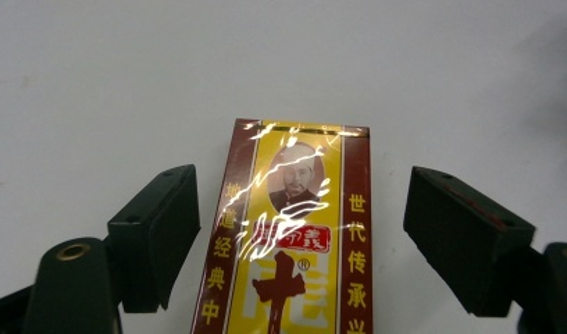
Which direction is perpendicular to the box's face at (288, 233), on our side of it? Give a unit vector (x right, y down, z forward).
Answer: x=-0.02, y=-0.44, z=-0.90
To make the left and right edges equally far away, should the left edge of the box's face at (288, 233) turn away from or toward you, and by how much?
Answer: 0°
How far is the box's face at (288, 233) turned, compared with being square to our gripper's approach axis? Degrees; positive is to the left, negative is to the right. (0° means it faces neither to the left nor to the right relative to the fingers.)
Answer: 4
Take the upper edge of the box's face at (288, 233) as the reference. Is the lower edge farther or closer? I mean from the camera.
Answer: closer
